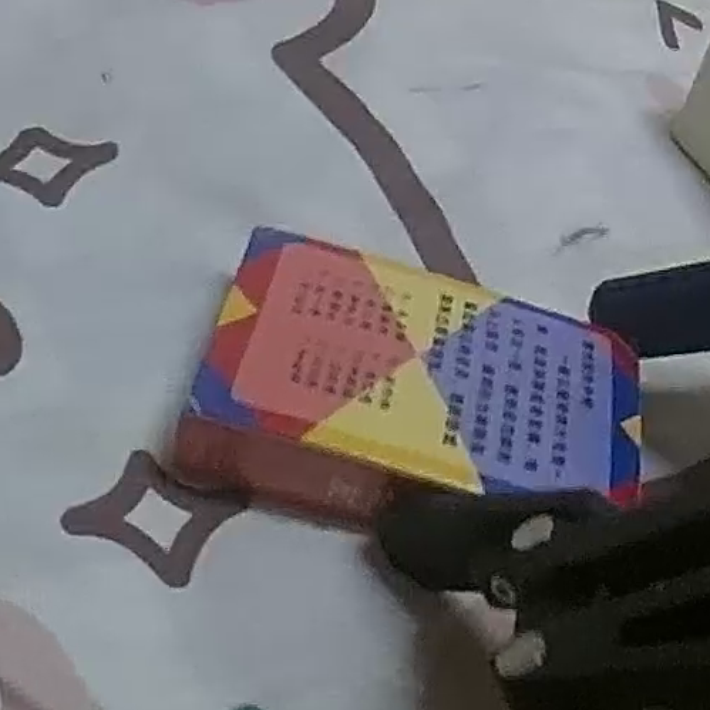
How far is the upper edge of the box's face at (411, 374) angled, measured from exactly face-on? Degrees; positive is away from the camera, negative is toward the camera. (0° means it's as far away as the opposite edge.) 40
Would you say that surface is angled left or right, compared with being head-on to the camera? right
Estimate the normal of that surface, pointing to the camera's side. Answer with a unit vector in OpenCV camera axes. x=0.20, y=-0.64, z=-0.74
